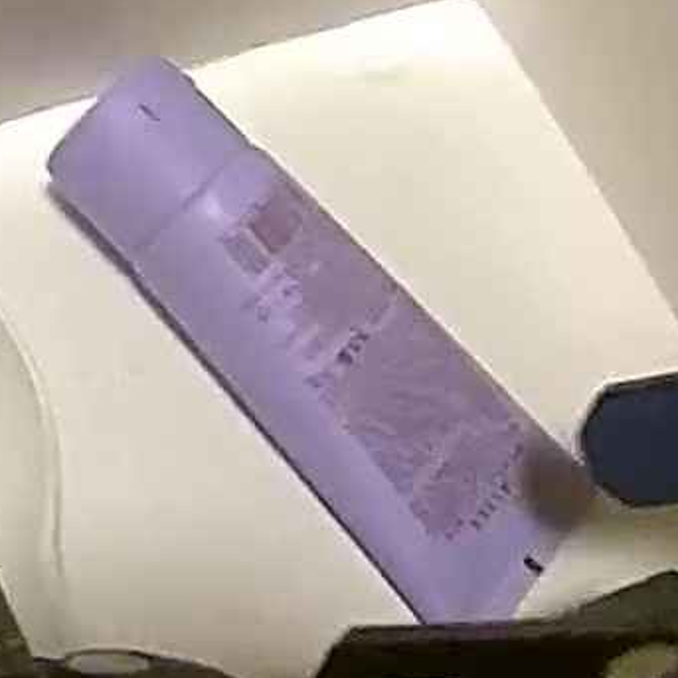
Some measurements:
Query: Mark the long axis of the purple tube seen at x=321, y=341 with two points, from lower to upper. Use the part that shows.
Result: x=538, y=587 and x=94, y=100
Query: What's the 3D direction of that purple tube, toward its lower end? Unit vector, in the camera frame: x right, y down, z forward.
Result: (0.67, 0.72, 0.19)
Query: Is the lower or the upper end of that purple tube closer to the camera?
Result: upper
